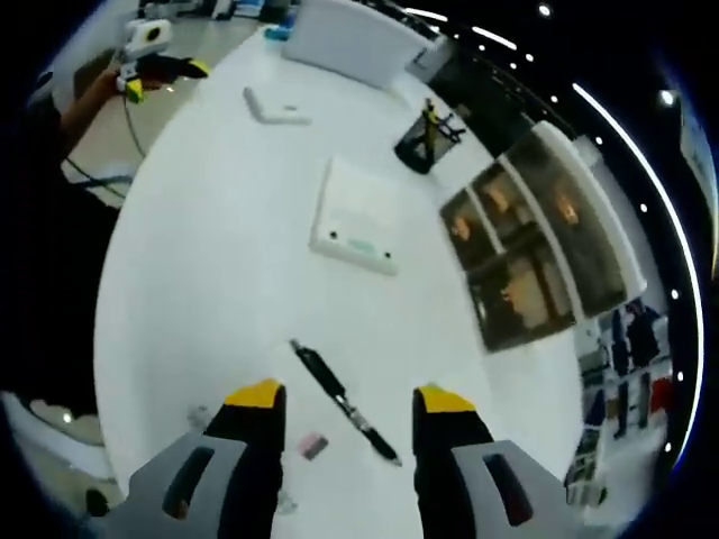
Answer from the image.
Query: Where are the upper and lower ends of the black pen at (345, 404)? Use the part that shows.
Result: (296, 336) and (400, 466)
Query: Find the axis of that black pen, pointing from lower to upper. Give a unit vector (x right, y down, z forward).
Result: x=-0.57, y=-0.82, z=0.11
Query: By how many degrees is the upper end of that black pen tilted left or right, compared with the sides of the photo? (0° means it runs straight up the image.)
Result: left by 39°
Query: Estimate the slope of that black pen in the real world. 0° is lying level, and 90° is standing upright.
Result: 0°
